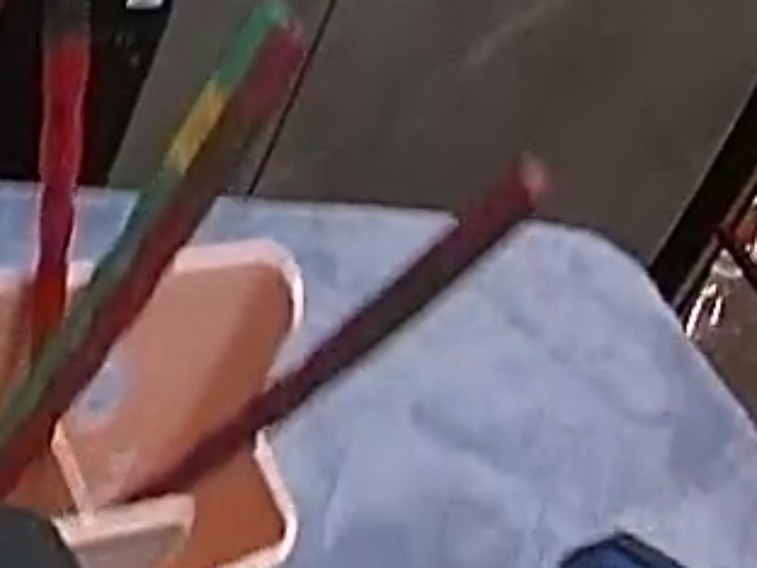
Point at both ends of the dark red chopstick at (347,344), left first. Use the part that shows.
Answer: (138,505) and (544,170)
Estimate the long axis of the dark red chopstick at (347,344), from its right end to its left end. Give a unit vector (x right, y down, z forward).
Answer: (-0.70, 0.56, 0.46)
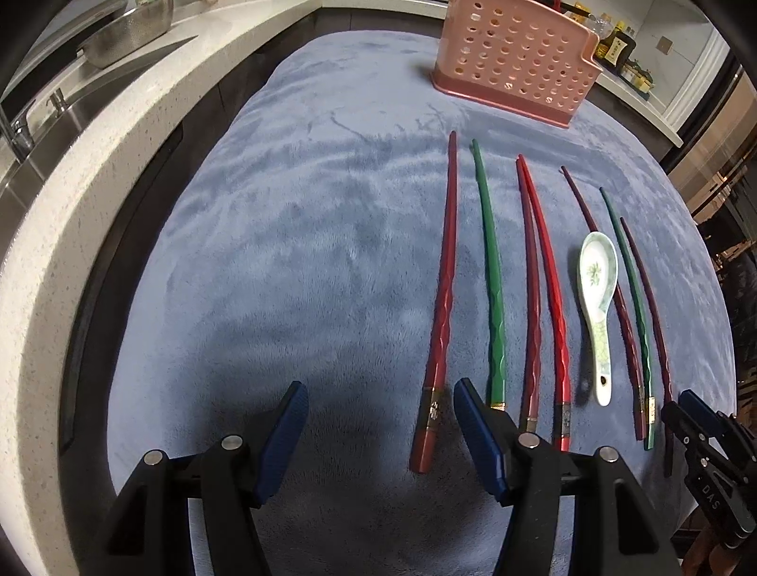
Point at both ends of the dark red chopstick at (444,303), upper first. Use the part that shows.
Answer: (453,131) and (418,473)
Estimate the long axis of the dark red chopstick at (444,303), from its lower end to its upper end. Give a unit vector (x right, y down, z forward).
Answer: (0.18, -0.88, 0.44)
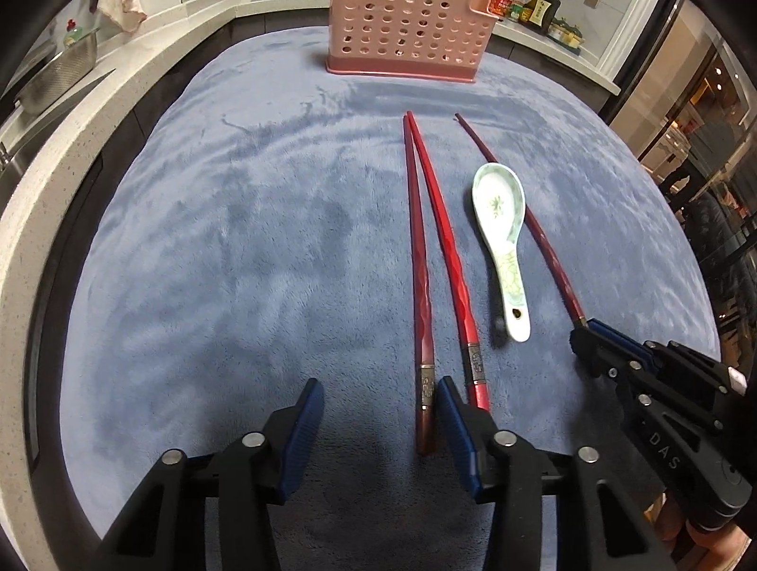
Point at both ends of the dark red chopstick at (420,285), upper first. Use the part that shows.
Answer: (405,116) and (425,455)
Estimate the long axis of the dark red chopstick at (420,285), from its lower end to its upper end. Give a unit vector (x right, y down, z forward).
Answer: (0.01, -0.89, 0.46)
